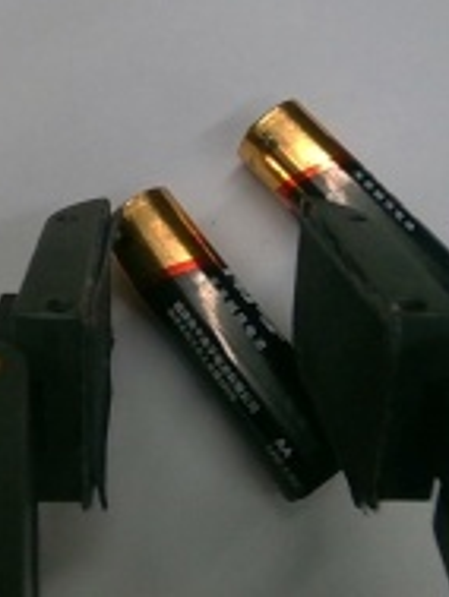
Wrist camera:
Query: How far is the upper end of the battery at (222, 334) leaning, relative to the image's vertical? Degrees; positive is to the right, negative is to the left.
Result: -34
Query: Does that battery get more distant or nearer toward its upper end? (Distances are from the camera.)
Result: More distant.
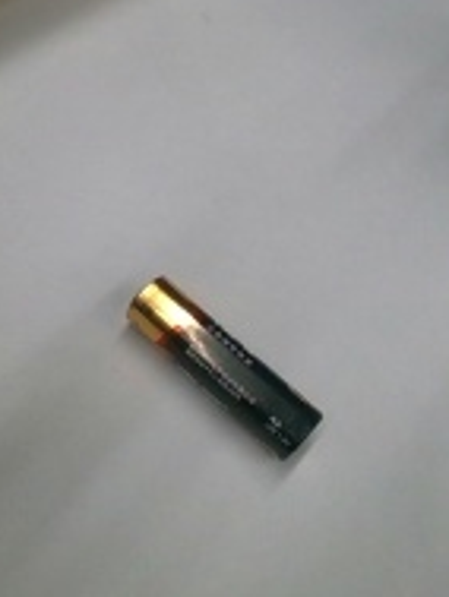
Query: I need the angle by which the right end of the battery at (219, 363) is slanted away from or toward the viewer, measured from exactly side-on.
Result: 6 deg toward the viewer.
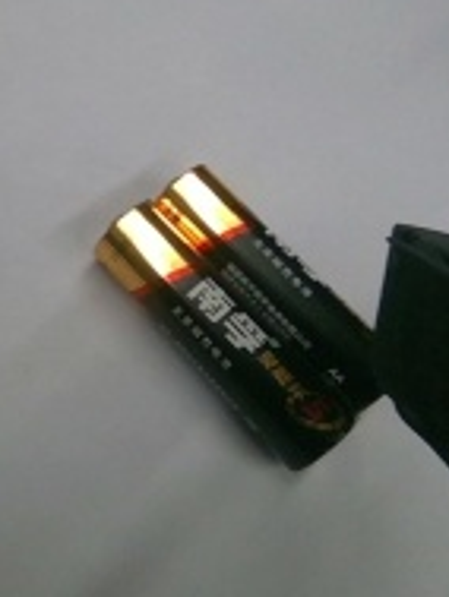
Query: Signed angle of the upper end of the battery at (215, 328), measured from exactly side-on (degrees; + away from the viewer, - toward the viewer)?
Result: 1
